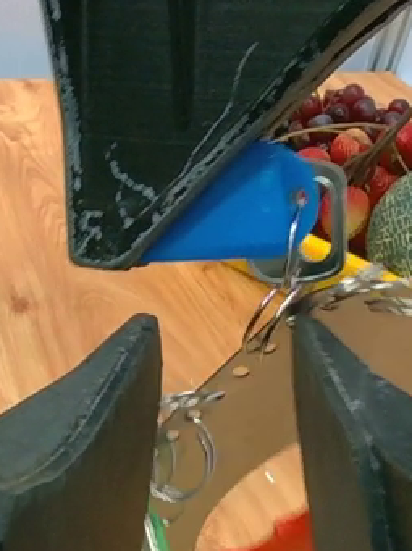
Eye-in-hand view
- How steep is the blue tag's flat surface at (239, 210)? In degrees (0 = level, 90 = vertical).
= 71 degrees
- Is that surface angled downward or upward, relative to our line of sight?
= downward
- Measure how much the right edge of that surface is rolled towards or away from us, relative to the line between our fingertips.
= towards us by 8 degrees
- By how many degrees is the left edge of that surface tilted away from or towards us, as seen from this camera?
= away from us by 8 degrees
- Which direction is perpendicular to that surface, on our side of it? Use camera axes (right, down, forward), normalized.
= (-0.18, 0.29, -0.94)
